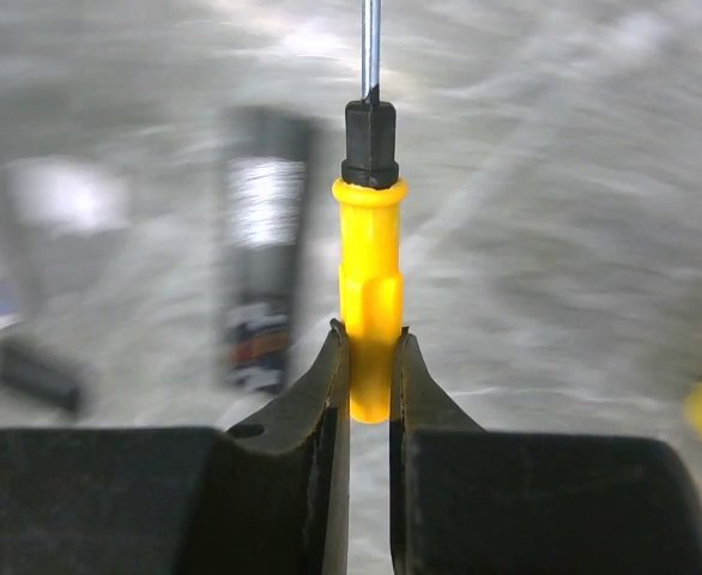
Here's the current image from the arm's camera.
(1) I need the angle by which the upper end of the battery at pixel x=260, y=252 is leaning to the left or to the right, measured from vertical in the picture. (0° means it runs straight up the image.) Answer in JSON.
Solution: {"direction": "right", "degrees": 5}
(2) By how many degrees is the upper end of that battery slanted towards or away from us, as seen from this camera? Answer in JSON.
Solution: {"direction": "towards", "degrees": 12}
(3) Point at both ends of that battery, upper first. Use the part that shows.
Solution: x=272, y=108 and x=249, y=393
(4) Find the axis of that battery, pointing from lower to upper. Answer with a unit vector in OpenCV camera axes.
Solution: x=0.12, y=-0.96, z=-0.24
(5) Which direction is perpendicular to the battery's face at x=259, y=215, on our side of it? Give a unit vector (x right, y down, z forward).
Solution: x=-0.29, y=0.25, z=-0.92
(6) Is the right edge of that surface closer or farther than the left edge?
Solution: Closer.
